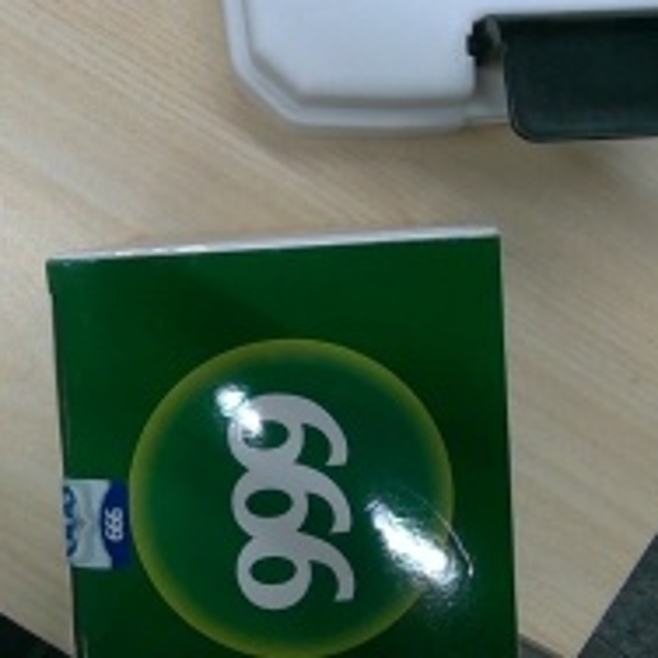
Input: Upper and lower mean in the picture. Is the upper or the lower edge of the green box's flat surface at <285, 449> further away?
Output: Lower.
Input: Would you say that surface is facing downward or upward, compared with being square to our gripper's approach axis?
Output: Up.
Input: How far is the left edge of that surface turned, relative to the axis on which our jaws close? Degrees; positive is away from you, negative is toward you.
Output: 0
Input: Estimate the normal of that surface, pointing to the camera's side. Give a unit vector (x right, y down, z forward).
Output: (0.08, 0.17, -0.98)
